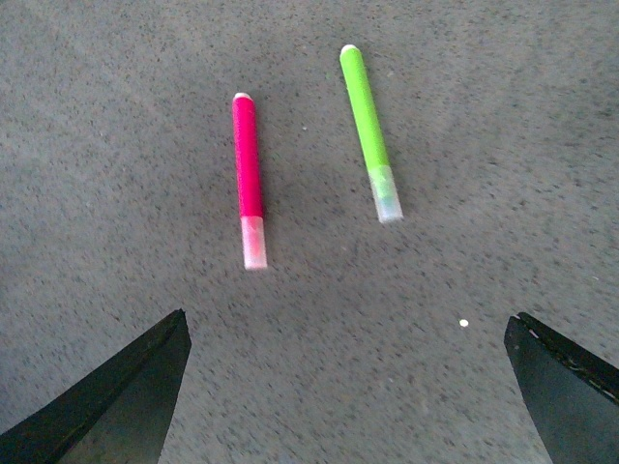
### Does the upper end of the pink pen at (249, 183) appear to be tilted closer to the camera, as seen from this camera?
No.

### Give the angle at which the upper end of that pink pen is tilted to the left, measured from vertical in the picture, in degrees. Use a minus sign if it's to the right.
4

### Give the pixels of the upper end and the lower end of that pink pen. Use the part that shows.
(242, 93) and (255, 269)

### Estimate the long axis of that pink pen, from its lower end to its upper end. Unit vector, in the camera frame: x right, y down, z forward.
[-0.11, -0.97, 0.23]

